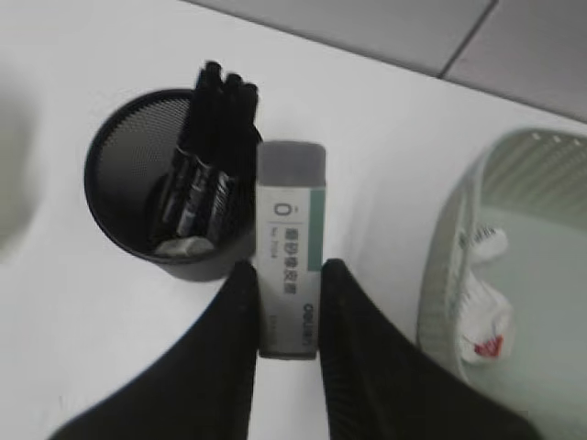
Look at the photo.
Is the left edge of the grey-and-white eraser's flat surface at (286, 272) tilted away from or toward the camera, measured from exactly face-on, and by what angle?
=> 1° toward
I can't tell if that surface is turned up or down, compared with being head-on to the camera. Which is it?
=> Down
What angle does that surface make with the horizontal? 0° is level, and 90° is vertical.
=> 30°
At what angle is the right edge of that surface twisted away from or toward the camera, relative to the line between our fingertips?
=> 0°
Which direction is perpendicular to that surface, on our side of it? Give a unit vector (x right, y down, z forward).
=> x=0.02, y=0.28, z=-0.96
